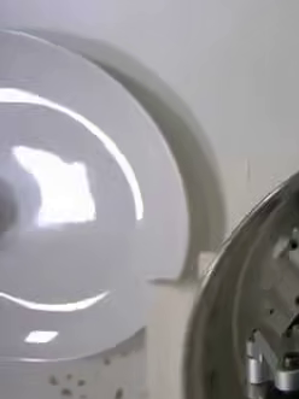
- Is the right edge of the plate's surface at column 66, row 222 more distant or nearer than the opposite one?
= Nearer.
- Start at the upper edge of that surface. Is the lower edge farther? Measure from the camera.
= Yes.
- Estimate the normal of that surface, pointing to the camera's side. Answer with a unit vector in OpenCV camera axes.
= [-0.47, 0.15, -0.87]
